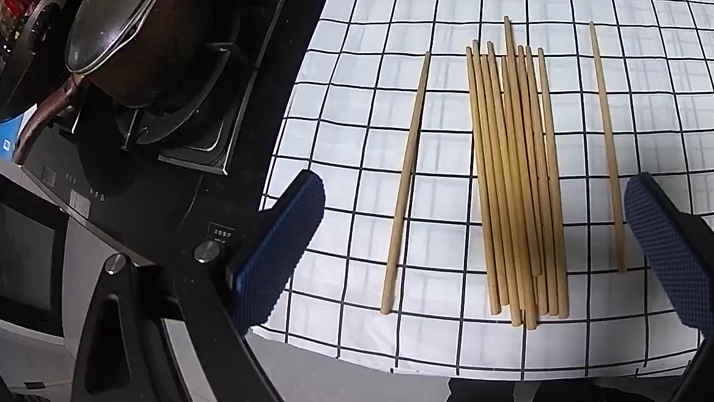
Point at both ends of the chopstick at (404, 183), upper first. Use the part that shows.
(429, 51) and (385, 314)

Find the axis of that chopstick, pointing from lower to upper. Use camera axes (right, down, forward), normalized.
[0.21, -0.97, 0.15]

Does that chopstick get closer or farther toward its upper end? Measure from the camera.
Farther

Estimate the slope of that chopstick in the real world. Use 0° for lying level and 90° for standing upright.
0°

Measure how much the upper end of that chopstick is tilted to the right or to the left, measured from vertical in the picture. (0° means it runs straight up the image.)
10° right

